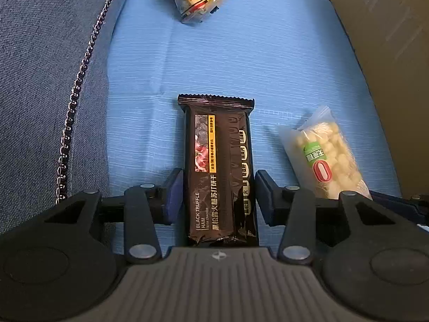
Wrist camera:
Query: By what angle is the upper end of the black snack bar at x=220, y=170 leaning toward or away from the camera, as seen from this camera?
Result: 22° away
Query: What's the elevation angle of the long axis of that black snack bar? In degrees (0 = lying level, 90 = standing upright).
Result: 2°
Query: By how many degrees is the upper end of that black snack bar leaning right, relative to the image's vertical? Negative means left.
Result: -4
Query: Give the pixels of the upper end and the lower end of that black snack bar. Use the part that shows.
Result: x=215, y=92 and x=225, y=248
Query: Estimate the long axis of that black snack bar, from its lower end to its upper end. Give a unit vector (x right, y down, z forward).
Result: [-0.05, -0.93, 0.37]
